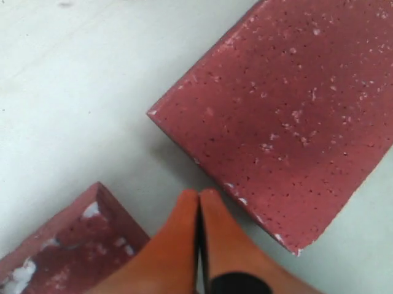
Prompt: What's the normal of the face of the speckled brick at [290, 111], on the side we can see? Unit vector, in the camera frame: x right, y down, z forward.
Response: x=0.24, y=0.06, z=-0.97

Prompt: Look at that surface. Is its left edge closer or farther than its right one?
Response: closer

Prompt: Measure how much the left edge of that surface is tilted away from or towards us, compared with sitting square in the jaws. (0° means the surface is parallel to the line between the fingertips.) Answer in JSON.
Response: {"direction": "towards", "degrees": 14}

